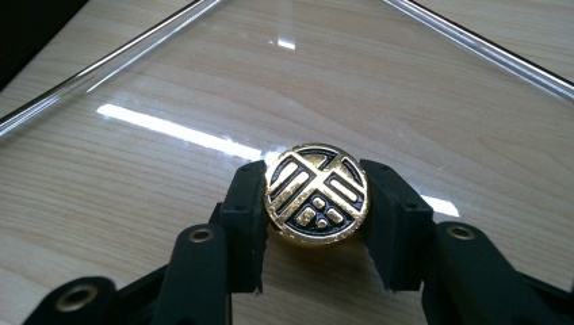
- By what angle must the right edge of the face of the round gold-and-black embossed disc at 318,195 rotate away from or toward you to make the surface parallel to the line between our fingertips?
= Turn it away from me by 5°.
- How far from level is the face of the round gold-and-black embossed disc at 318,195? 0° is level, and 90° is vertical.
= 5°.
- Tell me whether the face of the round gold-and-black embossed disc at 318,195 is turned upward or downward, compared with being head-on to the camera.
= Upward.
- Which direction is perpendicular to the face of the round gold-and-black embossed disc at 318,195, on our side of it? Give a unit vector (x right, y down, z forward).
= x=-0.09, y=-0.39, z=-0.92
